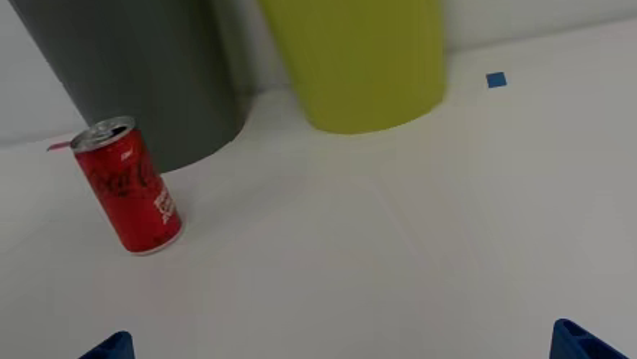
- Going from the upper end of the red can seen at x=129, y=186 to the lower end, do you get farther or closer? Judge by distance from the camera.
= Farther.
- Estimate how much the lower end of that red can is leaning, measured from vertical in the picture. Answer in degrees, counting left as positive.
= -27
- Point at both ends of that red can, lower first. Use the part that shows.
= x=160, y=248 and x=97, y=123
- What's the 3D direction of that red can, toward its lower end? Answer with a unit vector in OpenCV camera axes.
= (0.27, 0.85, 0.46)
